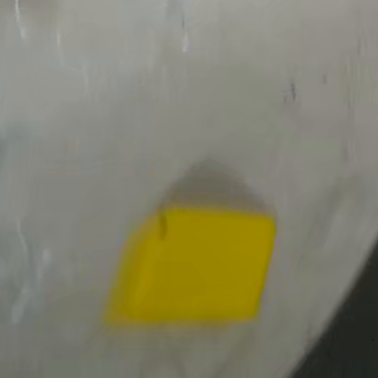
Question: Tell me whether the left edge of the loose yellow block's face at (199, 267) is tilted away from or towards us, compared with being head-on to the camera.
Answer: Towards.

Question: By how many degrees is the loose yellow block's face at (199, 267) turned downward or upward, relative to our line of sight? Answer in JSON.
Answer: {"direction": "up", "degrees": 2}

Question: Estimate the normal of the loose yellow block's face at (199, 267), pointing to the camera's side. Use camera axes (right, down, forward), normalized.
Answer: [0.23, -0.09, -0.97]

